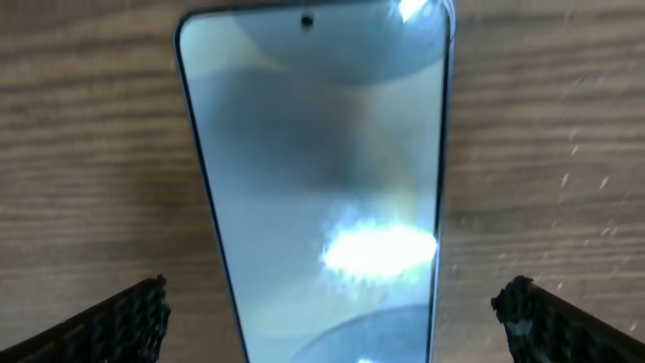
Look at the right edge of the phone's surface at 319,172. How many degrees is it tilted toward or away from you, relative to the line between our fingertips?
2 degrees toward me.

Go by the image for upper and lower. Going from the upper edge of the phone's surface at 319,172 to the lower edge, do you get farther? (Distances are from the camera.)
Yes.

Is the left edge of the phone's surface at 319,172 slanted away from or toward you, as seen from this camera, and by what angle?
3 degrees away from me.

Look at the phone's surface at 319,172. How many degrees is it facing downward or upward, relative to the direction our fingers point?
4 degrees upward.

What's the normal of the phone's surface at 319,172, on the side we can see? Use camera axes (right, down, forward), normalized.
(-0.04, 0.38, -0.93)

